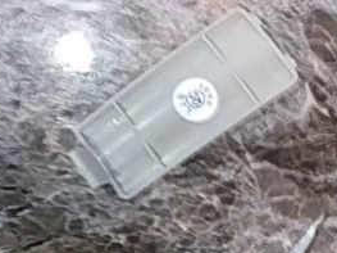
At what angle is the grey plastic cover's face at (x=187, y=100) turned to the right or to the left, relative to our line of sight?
5 degrees to the left.
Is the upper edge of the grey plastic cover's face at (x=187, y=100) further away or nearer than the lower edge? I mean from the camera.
Further away.
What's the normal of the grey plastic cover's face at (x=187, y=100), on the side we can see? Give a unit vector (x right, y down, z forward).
(-0.13, -0.18, -0.98)
